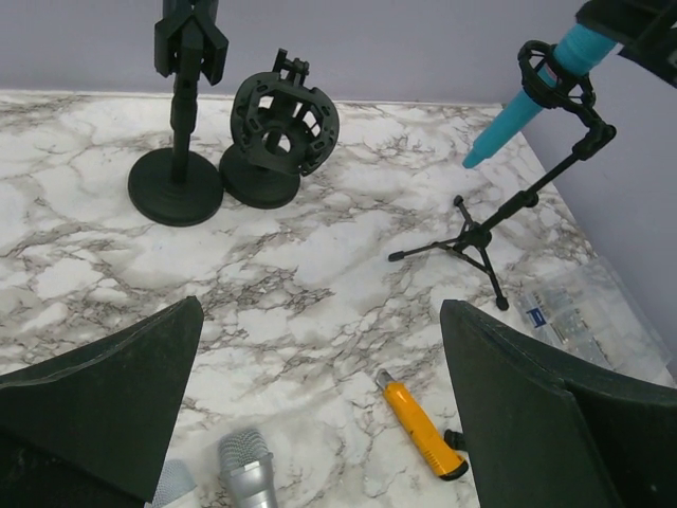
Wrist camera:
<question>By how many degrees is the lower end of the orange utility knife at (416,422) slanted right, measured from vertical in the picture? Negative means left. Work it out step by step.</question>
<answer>Ends: lower (456,480); upper (380,370)
Result: 35</answer>
